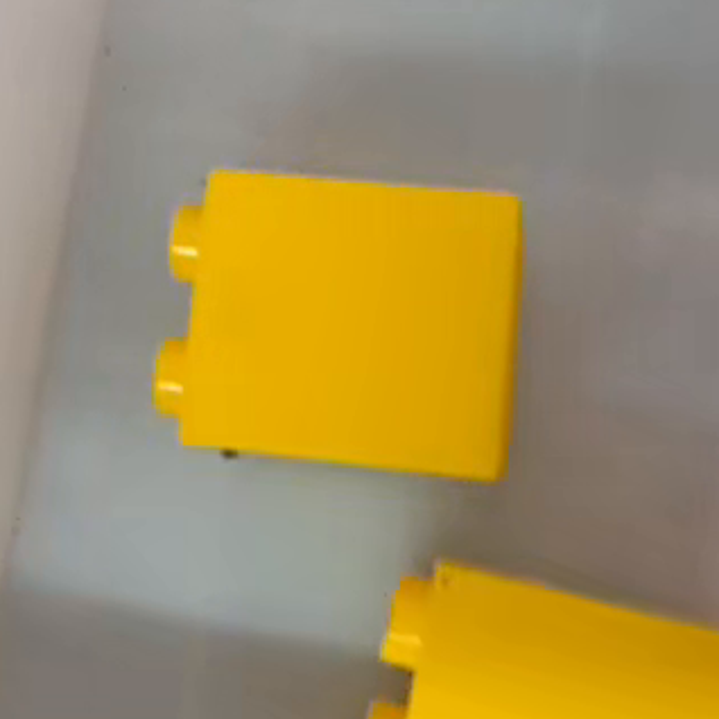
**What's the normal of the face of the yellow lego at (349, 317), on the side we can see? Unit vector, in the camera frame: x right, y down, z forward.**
(-0.12, -0.07, -0.99)

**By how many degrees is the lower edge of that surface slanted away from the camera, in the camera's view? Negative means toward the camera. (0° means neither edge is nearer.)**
-5

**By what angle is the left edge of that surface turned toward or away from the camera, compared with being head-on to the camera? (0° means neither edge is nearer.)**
7 degrees away from the camera

